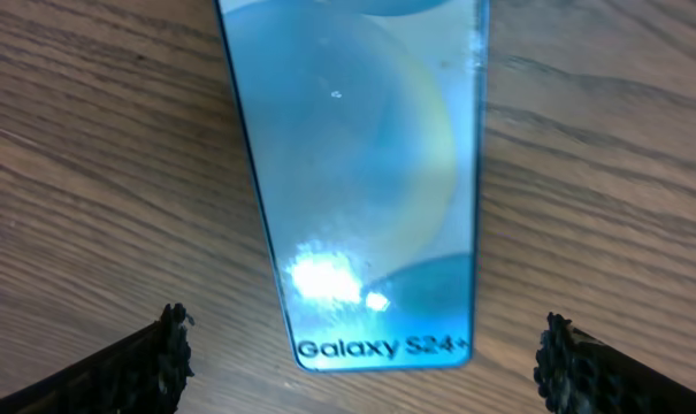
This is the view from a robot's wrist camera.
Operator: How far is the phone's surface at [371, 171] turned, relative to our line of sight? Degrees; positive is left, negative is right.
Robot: 2
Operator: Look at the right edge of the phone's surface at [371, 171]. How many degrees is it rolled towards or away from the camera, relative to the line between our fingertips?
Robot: Towards the camera by 2 deg.
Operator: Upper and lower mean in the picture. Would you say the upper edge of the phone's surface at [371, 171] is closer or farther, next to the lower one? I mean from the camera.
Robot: Closer.
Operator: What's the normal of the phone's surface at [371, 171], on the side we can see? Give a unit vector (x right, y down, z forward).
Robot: (-0.09, 0.42, -0.90)
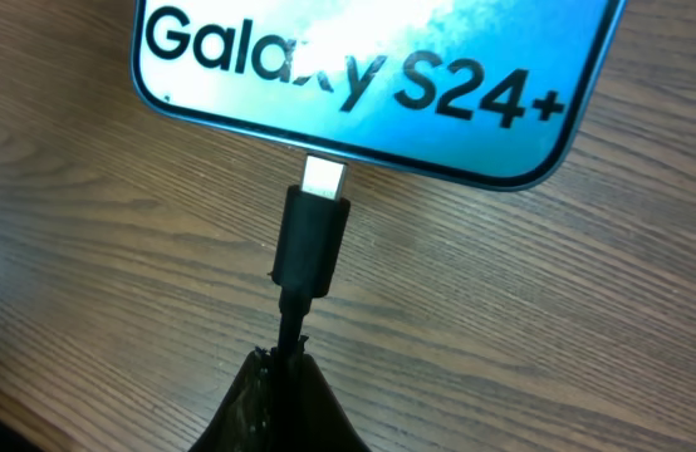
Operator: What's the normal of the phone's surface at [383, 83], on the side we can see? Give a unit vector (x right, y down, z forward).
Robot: (-0.08, 0.17, -0.98)
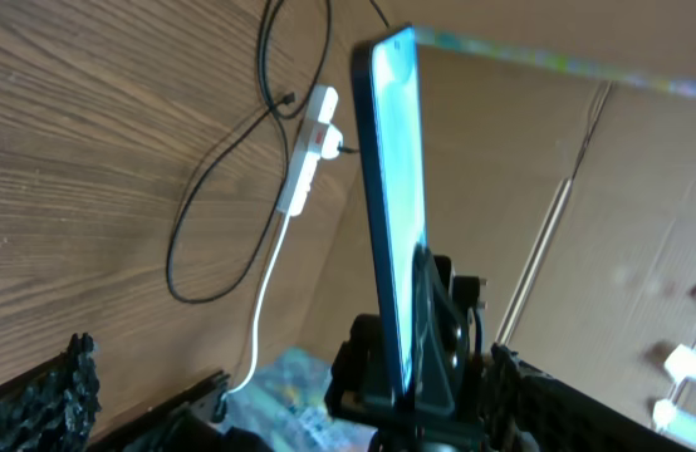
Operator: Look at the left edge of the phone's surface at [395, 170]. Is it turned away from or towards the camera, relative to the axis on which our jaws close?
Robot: Towards the camera.
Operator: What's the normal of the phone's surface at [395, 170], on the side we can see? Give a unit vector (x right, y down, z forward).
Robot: (0.93, 0.05, -0.37)
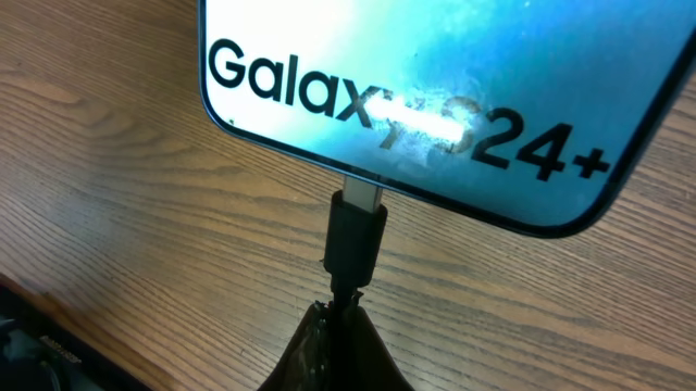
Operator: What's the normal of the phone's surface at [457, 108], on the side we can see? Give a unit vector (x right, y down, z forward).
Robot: (-0.37, 0.33, -0.87)
